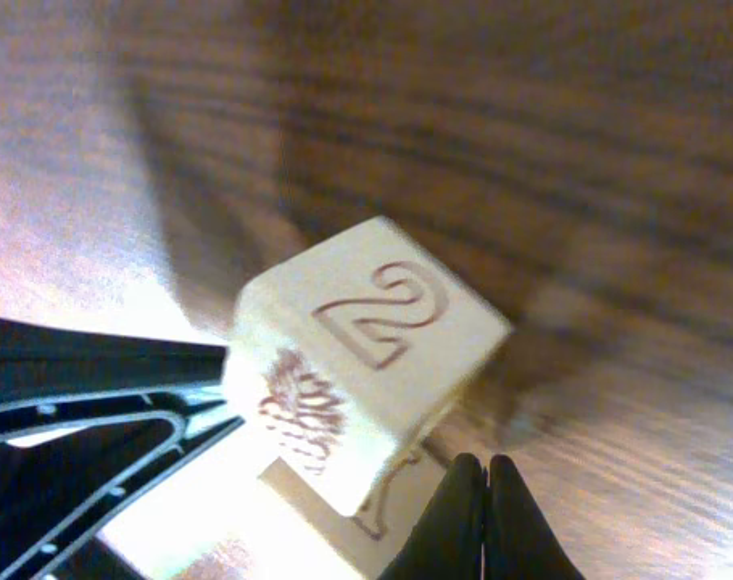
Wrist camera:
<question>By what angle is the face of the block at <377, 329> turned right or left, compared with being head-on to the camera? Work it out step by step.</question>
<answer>Normal (right, down, forward): [0.22, -0.62, -0.75]
Result: right by 17°</answer>
